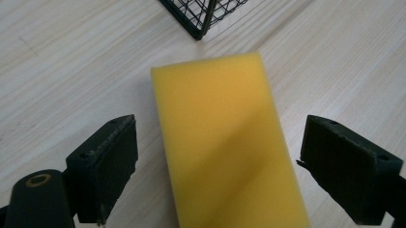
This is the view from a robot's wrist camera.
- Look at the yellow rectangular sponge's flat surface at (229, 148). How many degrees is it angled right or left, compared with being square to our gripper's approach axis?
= Right by 7°
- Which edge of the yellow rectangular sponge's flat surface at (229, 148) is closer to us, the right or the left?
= Left
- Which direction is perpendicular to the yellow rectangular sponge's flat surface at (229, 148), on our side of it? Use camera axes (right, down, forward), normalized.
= [0.12, -0.19, -0.98]
